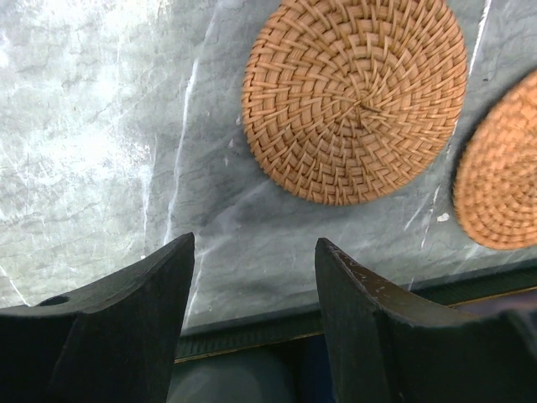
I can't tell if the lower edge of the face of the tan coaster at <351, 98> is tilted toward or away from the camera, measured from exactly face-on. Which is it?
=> away from the camera
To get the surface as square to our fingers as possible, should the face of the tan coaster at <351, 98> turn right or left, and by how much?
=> turn it 9° left
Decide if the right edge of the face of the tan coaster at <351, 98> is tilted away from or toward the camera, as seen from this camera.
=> away from the camera
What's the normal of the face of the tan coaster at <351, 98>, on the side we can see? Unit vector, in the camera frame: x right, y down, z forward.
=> [0.14, 0.46, -0.87]
